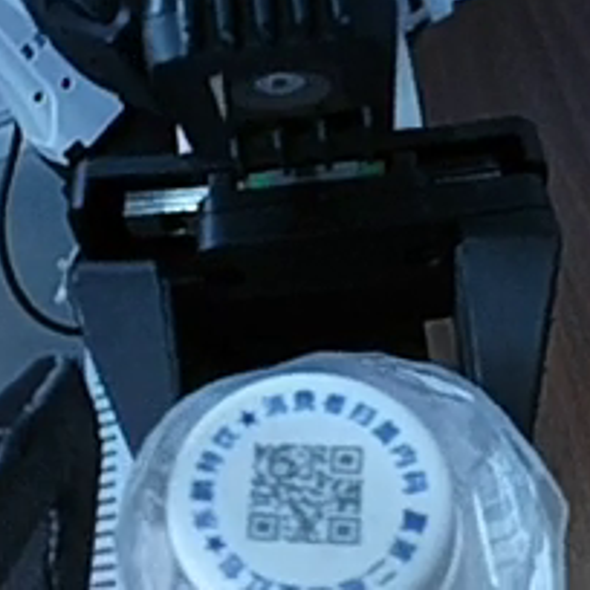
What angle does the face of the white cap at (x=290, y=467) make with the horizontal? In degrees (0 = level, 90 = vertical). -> 16 deg
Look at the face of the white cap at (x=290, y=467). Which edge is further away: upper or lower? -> Upper
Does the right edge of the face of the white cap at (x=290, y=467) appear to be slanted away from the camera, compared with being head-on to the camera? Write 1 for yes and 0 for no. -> 0
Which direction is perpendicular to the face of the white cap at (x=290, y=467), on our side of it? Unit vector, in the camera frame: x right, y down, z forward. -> [-0.17, -0.41, -0.90]
